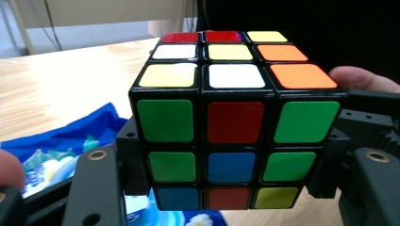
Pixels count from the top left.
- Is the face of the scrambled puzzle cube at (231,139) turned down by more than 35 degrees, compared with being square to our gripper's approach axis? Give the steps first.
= Normal (right, down, forward): (-0.05, 0.53, -0.85)
Fingers: (0.00, -0.30, 0.95)
Result: no
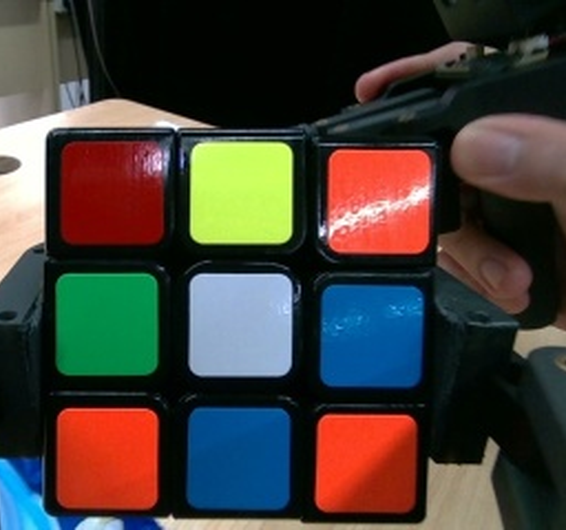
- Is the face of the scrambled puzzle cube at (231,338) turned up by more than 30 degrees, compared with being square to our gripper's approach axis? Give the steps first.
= Normal (right, down, forward): (0.22, -0.01, -0.98)
Fingers: (-0.22, -0.30, 0.93)
Result: no
